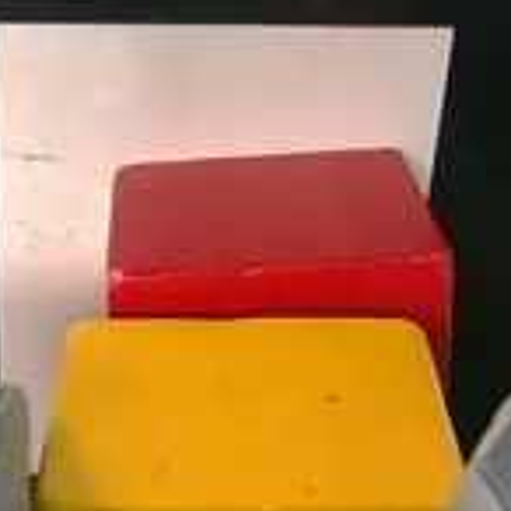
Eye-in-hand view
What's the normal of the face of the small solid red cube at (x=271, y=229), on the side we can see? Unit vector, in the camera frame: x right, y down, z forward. x=-0.01, y=-0.92, z=-0.39
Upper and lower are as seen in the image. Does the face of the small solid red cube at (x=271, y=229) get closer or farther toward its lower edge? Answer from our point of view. closer
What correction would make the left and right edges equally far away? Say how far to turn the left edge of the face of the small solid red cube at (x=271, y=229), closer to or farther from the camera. turn it 1° closer to the camera
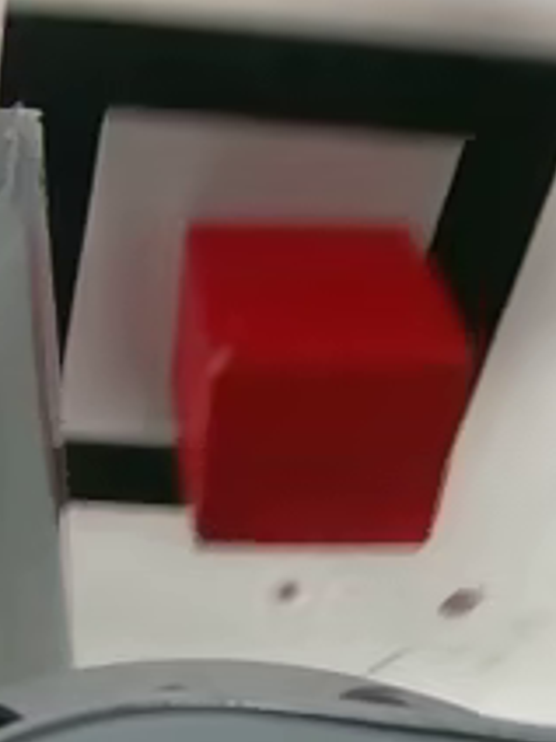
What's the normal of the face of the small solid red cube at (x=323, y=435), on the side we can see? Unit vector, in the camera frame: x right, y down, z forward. x=0.19, y=0.53, z=-0.82
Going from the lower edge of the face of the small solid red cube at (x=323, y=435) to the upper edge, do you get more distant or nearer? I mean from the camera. nearer
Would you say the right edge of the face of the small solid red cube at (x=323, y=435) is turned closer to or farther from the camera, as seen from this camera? farther from the camera
